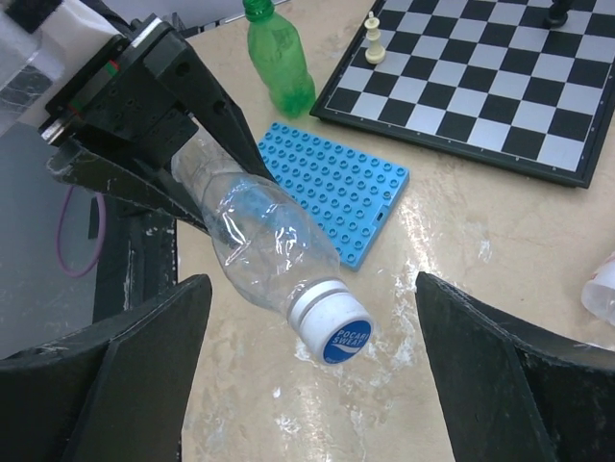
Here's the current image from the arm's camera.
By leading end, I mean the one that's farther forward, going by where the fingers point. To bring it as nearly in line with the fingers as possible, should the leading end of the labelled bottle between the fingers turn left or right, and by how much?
turn it 35° right
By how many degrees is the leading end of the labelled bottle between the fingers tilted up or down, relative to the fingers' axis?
3° down
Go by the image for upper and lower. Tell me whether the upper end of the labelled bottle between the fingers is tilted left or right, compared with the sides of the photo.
left
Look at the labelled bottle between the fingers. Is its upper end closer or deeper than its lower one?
deeper
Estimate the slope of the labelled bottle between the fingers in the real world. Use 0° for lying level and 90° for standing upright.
8°
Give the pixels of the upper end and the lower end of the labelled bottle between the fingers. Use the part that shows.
(183,141) and (356,352)
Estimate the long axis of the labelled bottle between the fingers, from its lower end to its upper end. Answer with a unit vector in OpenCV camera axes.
(-0.56, -0.59, 0.58)
